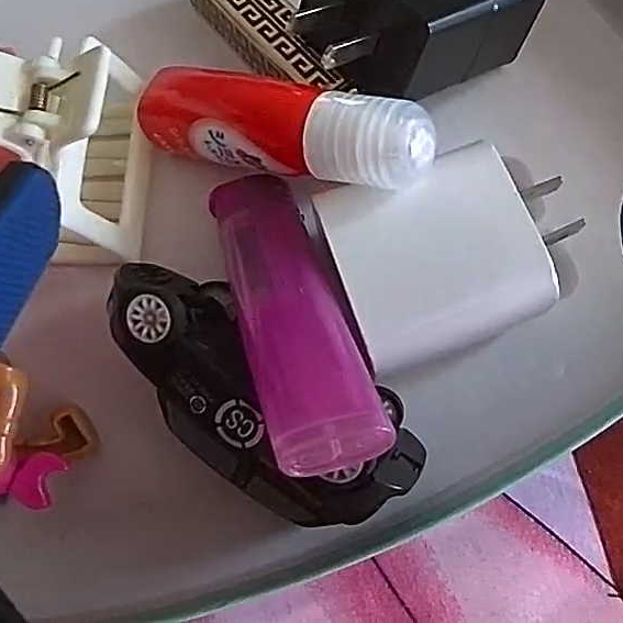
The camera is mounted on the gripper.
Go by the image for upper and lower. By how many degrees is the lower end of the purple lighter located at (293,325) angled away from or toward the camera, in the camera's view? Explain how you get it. Ends: lower (345,472); upper (246,175)
Axis, upper to lower (right, down, forward): (0.24, 0.70, -0.67)
Result: 44° toward the camera
